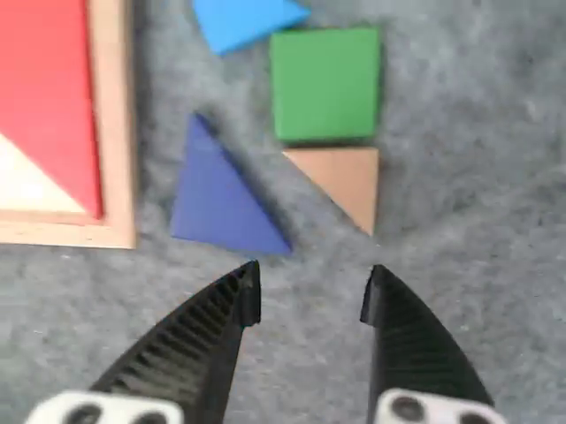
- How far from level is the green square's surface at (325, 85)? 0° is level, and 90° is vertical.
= 1°
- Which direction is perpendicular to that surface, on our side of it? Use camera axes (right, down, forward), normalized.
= (-0.01, 0.35, -0.94)
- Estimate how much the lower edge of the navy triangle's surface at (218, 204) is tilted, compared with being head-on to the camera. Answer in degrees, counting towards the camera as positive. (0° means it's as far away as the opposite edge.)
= -18
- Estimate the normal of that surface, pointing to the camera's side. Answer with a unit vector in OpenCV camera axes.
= (0.04, 0.32, -0.95)
